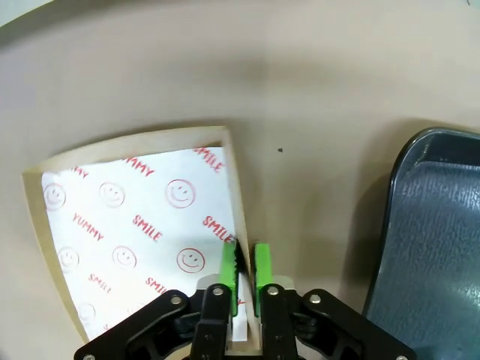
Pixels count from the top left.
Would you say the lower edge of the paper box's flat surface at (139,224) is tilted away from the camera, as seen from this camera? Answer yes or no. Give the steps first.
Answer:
Normal (right, down, forward): x=-0.06, y=0.18, z=-0.98
Result: Yes.
